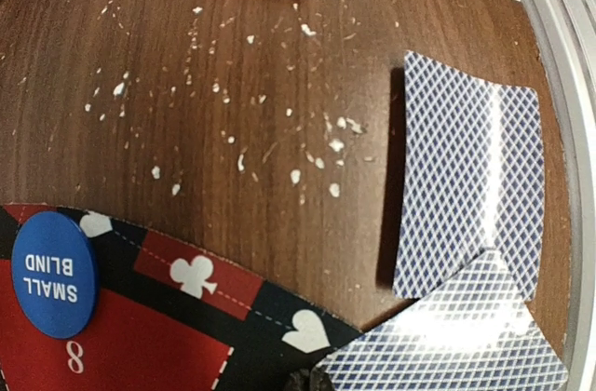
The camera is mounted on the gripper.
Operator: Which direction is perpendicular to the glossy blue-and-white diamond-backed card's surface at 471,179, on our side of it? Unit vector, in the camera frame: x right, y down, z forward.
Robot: [-0.10, -0.10, -0.99]
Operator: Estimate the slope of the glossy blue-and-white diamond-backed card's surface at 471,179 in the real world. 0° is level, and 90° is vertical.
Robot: 6°
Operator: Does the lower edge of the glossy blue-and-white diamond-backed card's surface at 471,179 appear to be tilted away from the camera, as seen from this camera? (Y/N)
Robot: N
